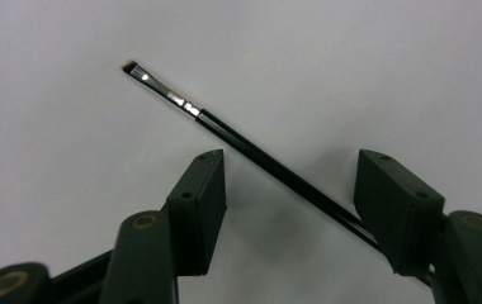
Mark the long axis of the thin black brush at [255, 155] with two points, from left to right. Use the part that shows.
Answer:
[125, 62] and [382, 244]
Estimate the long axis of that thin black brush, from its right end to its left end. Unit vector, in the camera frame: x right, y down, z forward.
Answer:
[-0.81, -0.58, 0.06]
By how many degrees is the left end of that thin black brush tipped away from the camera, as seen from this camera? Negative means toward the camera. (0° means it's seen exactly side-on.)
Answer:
1
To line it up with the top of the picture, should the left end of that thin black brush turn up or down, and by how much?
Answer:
Turn it down by 35 deg.
